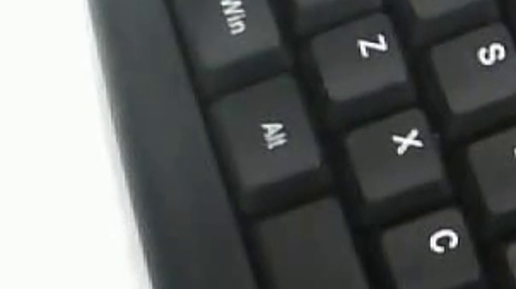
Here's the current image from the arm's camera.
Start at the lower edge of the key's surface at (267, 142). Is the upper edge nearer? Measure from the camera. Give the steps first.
Normal (right, down, forward): (-0.38, -0.34, -0.86)
Result: nope

